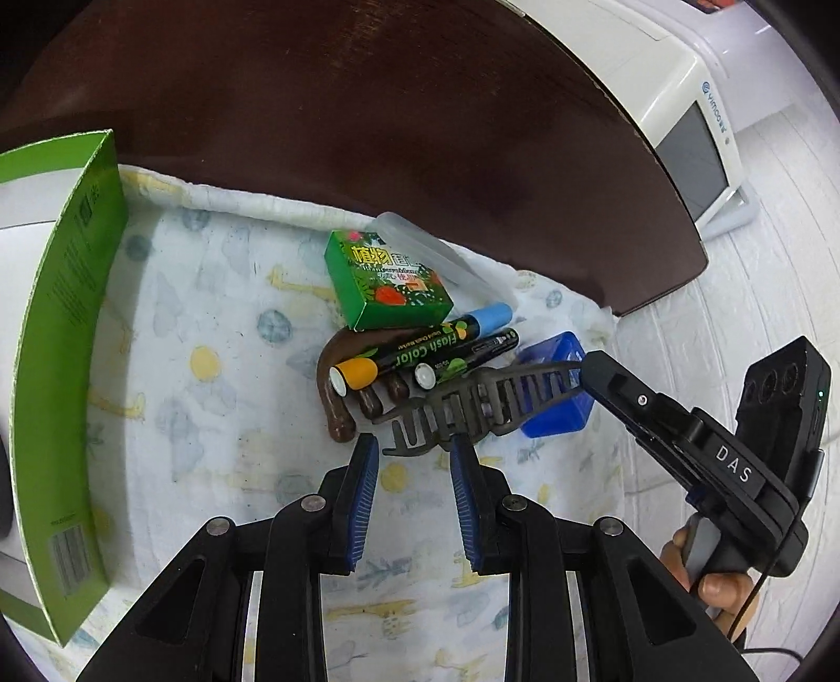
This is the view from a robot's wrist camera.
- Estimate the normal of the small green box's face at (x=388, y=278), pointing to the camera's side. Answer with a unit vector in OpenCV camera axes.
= (0.46, -0.59, -0.66)
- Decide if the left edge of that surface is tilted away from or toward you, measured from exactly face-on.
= toward
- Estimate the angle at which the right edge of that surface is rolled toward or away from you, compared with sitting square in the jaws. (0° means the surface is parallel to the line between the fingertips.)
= 27 degrees away
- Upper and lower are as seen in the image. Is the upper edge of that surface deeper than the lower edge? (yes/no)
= yes
